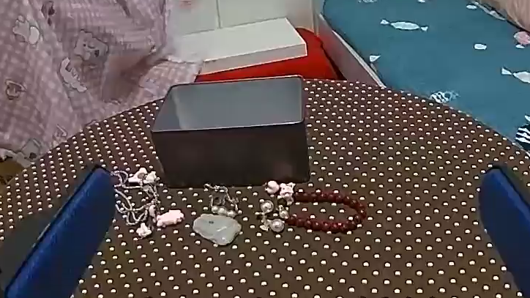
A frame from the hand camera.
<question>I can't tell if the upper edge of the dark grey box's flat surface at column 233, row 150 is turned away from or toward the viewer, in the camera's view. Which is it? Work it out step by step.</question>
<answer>Normal (right, down, forward): [-0.06, 0.58, -0.81]
Result: Toward</answer>
